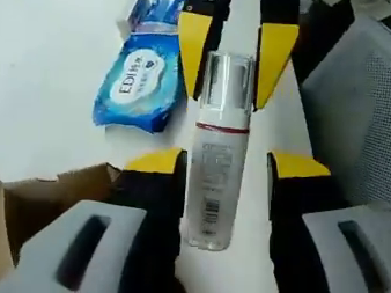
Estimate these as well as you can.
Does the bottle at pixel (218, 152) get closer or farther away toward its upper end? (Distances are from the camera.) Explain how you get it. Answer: Ends: upper (231, 53); lower (206, 249)
Axis, lower to upper (right, down, forward): x=0.10, y=-0.92, z=-0.37
Result: closer
